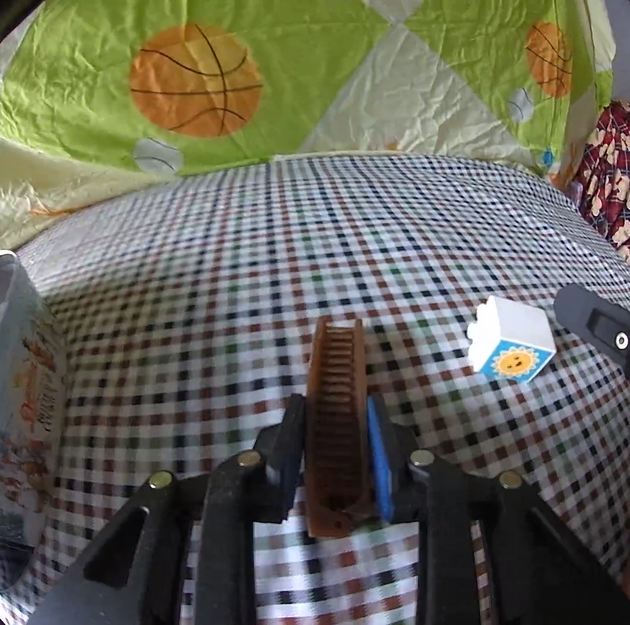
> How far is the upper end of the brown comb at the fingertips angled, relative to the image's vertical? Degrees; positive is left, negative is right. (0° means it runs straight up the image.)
-1
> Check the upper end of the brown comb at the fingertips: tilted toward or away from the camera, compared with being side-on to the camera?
Away.
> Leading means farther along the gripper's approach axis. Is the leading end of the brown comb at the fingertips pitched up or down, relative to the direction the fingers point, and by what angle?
Up by 35°.
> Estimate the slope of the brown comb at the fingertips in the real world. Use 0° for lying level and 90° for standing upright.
0°.
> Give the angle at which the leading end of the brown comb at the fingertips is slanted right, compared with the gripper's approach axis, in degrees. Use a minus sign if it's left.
2
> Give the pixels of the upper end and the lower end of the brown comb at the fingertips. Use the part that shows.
(x=339, y=316) and (x=334, y=538)
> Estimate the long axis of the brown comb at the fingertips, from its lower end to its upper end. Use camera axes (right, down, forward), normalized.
x=0.07, y=-0.73, z=0.68
